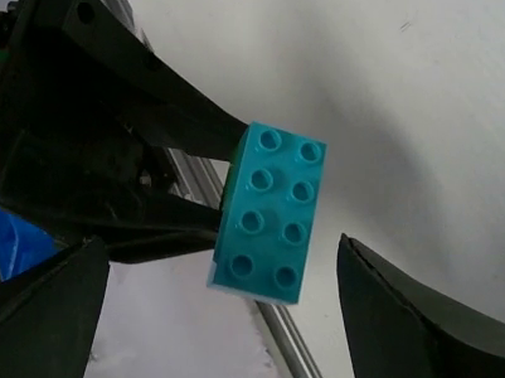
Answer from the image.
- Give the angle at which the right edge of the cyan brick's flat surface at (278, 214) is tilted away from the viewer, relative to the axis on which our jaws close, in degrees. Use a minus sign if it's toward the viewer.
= 7
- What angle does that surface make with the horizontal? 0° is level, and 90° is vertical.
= 65°
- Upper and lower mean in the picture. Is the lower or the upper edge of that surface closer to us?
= The lower edge
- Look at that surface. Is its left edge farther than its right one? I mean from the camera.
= No
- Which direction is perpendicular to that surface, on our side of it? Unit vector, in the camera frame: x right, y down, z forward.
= [0.14, -0.24, -0.96]
